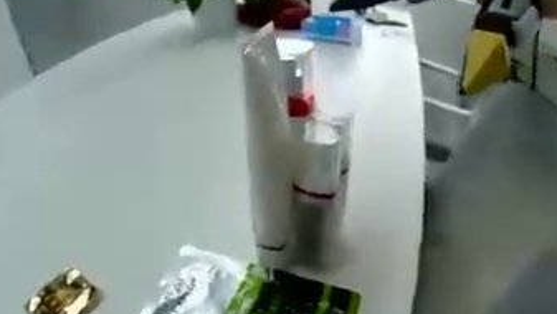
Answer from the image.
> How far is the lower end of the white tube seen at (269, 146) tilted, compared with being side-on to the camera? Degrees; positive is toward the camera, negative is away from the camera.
-34
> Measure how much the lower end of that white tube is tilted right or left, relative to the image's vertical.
Right by 3 deg
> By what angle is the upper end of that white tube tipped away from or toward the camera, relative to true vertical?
Away by 1 deg
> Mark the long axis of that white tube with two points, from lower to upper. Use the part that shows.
(272, 268) and (258, 25)
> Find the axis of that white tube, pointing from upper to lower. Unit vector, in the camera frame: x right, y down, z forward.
[0.01, 0.85, 0.53]
